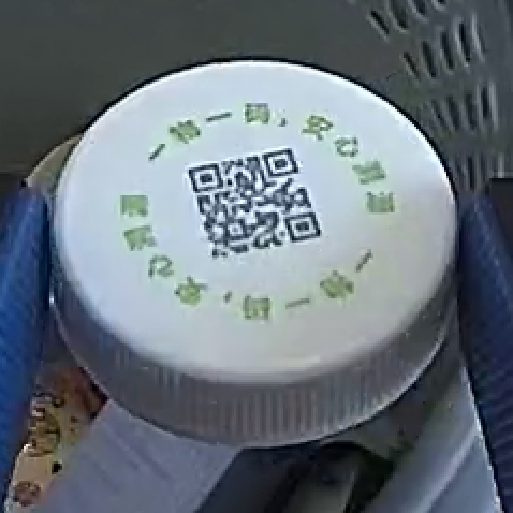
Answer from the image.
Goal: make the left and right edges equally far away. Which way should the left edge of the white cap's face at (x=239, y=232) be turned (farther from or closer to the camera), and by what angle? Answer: turn it 1° closer to the camera
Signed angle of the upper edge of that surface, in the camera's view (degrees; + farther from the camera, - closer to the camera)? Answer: 24
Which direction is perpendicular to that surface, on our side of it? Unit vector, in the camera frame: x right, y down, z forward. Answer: (0.00, -0.39, -0.92)
